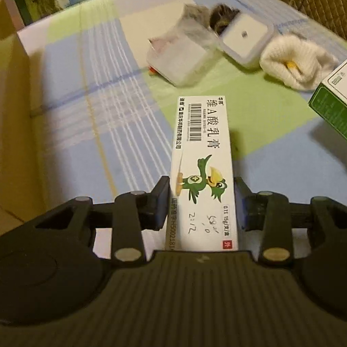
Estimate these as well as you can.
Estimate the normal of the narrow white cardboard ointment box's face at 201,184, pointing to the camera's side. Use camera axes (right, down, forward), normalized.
x=-0.12, y=-0.52, z=-0.84

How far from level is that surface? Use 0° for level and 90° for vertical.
4 degrees

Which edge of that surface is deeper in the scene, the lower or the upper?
upper

